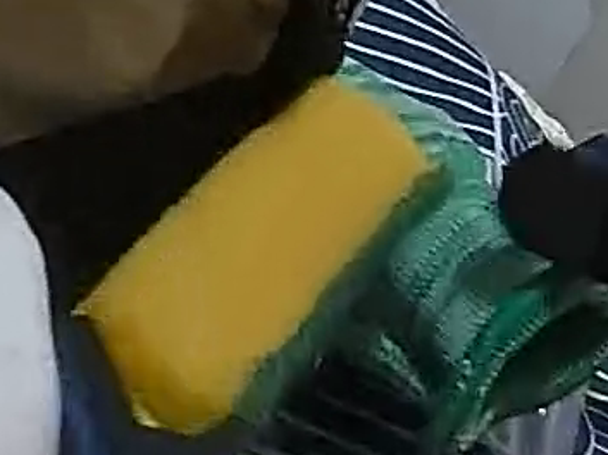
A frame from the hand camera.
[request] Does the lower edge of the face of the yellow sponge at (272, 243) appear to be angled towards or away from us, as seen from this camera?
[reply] Towards us
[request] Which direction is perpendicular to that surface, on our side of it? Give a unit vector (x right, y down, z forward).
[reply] (0.32, -0.43, -0.84)
